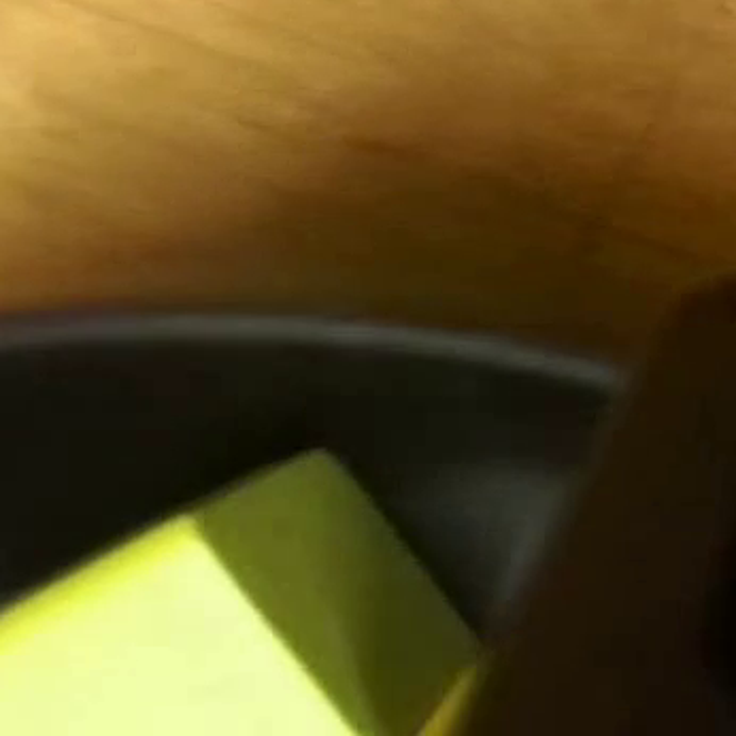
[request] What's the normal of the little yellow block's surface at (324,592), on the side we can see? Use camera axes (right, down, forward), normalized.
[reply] x=0.80, y=-0.46, z=-0.38
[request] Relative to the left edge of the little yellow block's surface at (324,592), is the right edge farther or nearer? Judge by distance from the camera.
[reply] farther
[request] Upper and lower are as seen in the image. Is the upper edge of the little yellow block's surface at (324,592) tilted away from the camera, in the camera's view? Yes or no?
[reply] yes
